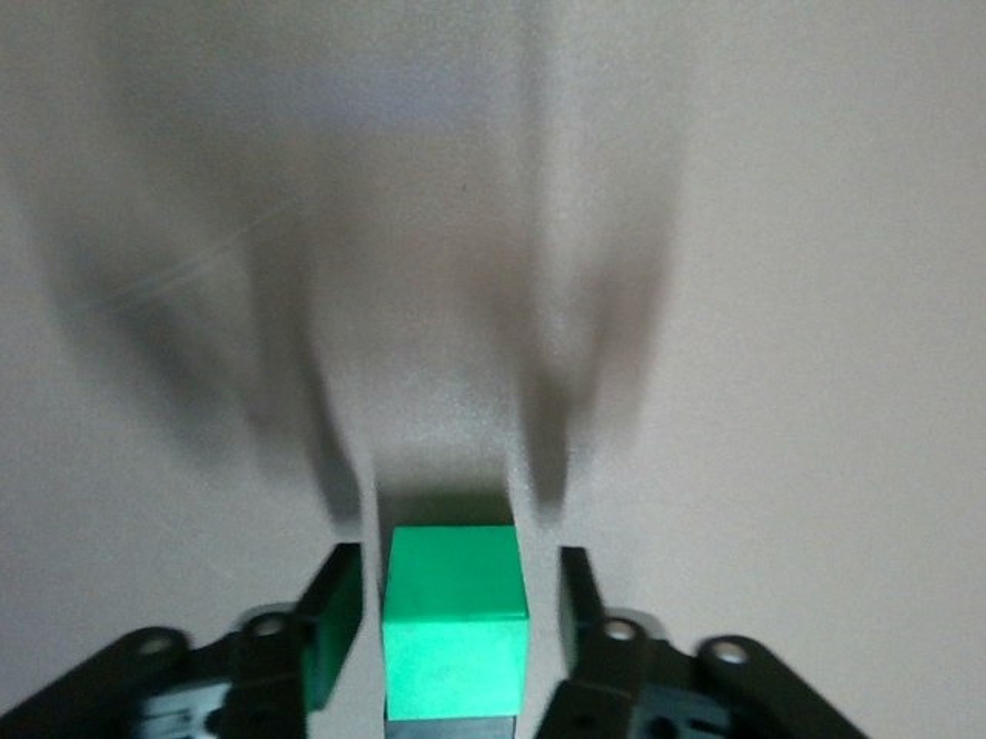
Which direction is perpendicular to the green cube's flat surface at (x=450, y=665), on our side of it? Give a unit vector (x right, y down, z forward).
x=0.07, y=0.28, z=-0.96

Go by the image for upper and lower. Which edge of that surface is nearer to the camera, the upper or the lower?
upper

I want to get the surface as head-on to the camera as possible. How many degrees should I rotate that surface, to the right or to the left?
turn it left by 1°

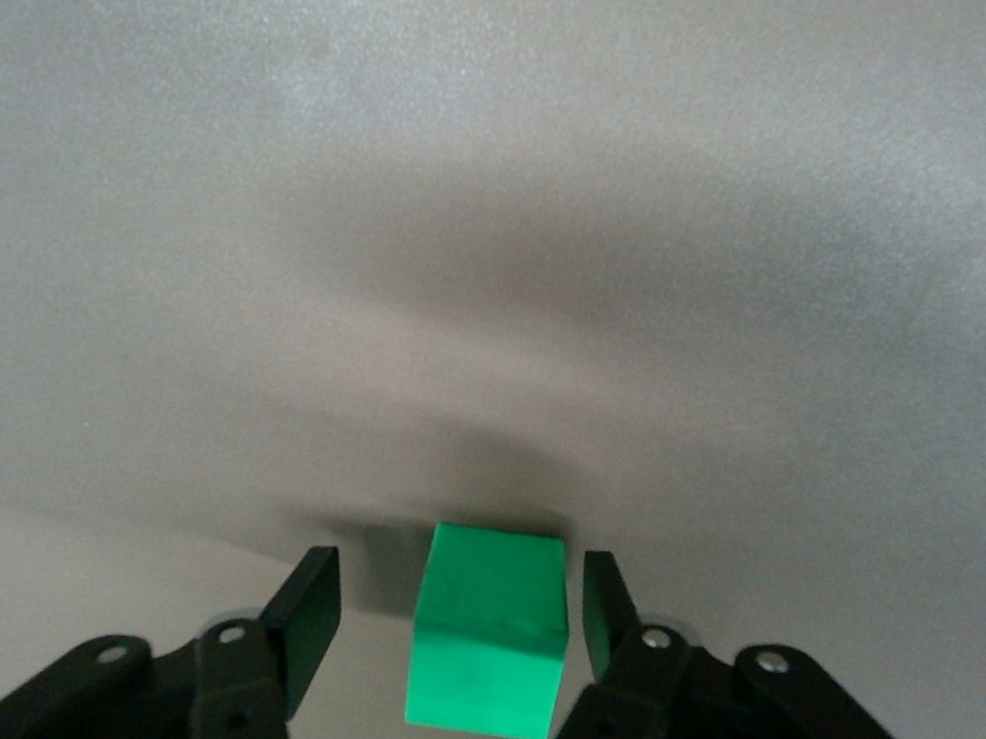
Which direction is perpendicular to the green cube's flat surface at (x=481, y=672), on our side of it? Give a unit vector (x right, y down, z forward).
x=-0.08, y=0.30, z=-0.95

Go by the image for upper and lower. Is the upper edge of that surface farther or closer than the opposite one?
closer

